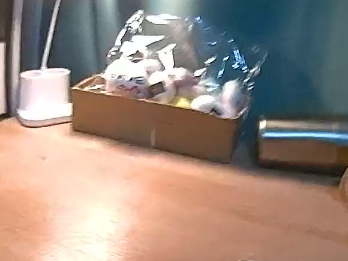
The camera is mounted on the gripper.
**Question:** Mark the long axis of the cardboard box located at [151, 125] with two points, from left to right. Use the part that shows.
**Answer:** [67, 106] and [236, 146]

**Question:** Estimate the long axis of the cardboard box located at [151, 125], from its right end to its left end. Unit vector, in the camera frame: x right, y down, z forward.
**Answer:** x=-0.93, y=-0.23, z=0.28

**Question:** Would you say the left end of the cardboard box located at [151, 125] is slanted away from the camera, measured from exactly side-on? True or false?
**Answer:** true

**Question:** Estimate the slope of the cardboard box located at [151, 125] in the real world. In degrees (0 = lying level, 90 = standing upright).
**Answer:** 3 deg

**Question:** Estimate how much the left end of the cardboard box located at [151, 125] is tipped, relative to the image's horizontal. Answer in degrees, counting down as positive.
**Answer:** -13

